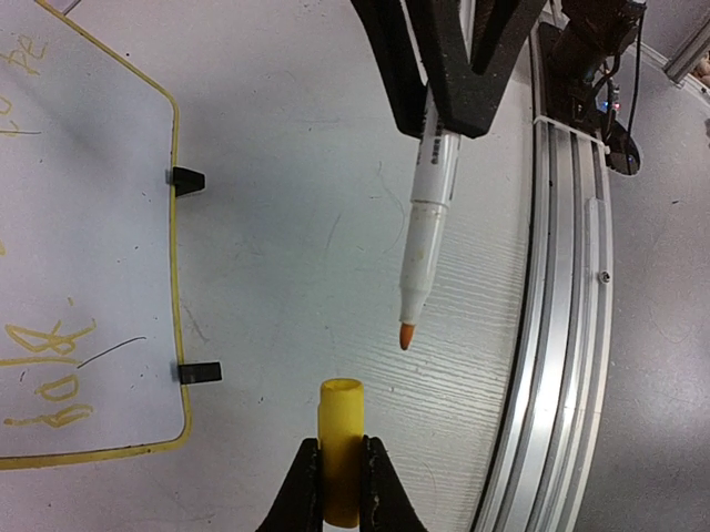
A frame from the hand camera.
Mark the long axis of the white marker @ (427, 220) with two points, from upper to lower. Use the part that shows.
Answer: (445, 91) and (402, 349)
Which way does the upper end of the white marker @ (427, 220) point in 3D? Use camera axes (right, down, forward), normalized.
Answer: [0.17, -0.98, -0.10]
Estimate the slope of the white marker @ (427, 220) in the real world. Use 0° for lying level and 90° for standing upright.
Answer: 26 degrees.
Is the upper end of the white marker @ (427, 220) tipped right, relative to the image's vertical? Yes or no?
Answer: Yes.
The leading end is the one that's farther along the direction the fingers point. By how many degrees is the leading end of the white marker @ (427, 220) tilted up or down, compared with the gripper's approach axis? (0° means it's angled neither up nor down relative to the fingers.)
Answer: 70 degrees up.
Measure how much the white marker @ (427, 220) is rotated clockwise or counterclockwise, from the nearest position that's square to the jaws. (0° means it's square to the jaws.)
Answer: 10 degrees clockwise.
